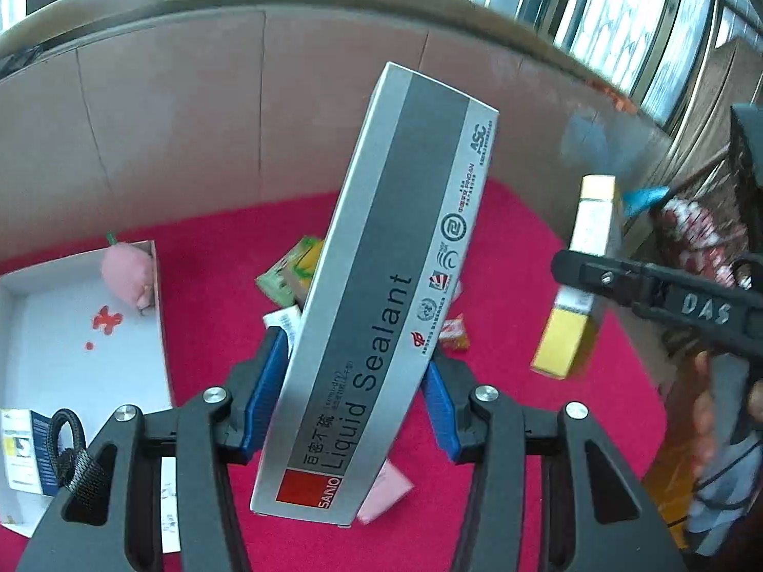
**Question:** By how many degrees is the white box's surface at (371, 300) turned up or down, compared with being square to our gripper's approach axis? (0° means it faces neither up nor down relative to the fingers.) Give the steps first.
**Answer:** Normal (right, down, forward): x=0.20, y=0.15, z=-0.97
Fingers: x=-0.10, y=-0.37, z=0.92
Result: Up by 13 deg.

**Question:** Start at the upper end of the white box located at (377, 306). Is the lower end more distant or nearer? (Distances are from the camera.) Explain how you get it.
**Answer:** Ends: lower (287, 524); upper (450, 79)
Axis, upper to lower (right, down, forward): x=-0.33, y=0.94, z=0.08
Result: More distant.

